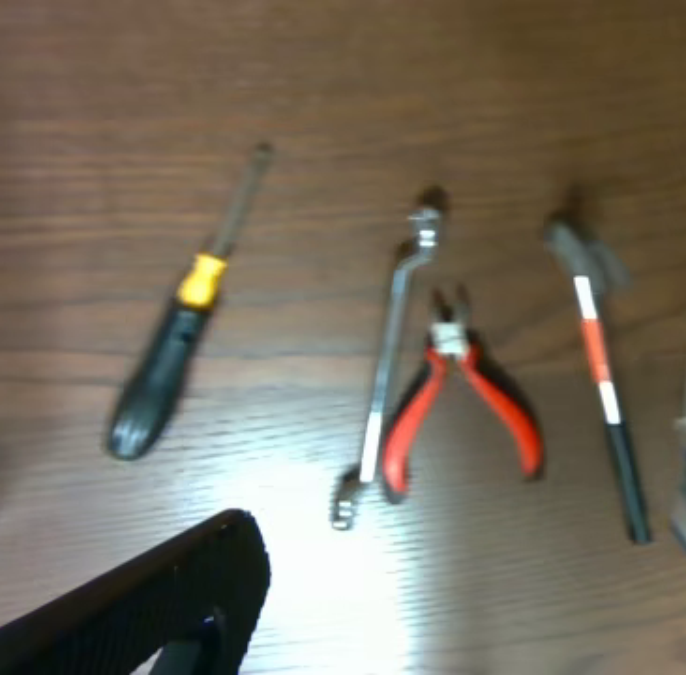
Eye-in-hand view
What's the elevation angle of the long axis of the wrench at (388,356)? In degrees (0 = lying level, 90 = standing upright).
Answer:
4 degrees.
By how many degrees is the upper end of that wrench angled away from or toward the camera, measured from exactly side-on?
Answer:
Toward by 21 degrees.
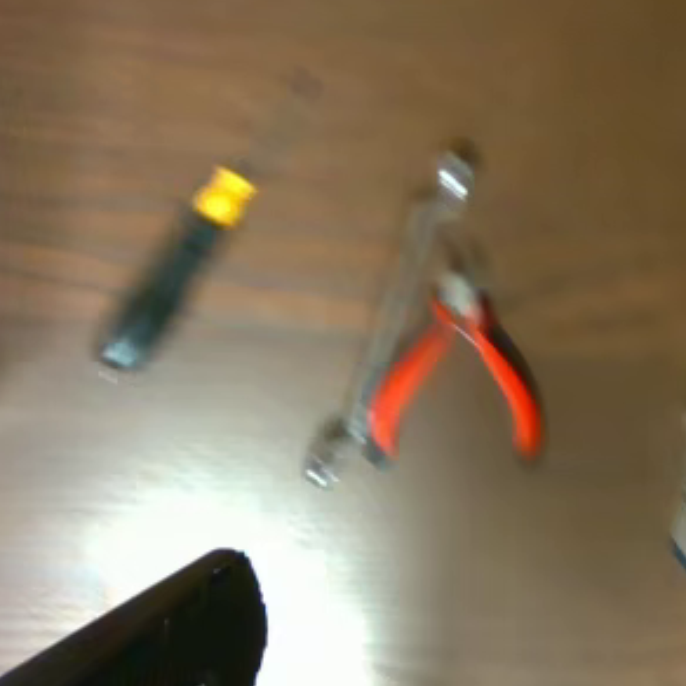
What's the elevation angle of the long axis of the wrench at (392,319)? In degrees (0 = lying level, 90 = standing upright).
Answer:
0 degrees.
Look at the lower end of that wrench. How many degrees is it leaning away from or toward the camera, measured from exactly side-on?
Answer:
Away by 8 degrees.
